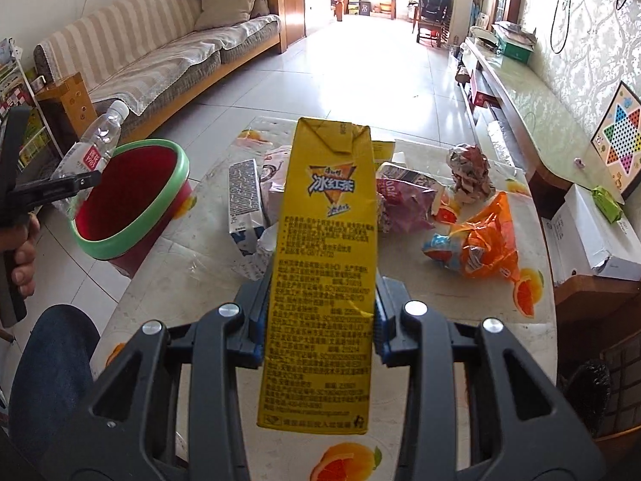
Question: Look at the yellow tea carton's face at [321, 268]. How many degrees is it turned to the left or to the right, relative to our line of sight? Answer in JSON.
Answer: {"direction": "right", "degrees": 4}

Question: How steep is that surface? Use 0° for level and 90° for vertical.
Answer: 14°

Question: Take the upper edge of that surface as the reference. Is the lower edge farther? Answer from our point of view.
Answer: no

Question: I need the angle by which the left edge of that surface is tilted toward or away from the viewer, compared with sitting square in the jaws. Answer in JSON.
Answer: {"direction": "toward", "degrees": 4}

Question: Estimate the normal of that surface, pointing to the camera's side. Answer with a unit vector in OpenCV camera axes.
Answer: [0.06, -0.34, -0.94]

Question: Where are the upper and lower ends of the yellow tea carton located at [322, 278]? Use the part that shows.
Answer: [328, 118] and [315, 434]

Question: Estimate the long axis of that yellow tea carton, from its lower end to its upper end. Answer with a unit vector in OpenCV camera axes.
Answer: [0.04, -0.94, 0.34]

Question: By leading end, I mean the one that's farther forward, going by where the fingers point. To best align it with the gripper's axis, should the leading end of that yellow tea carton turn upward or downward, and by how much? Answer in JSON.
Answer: {"turn": "down", "degrees": 45}

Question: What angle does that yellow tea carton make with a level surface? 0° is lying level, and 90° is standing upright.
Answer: 13°

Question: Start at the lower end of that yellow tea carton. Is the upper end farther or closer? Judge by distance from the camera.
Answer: farther

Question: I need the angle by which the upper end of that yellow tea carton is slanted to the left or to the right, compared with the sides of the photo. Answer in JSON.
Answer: {"direction": "right", "degrees": 2}

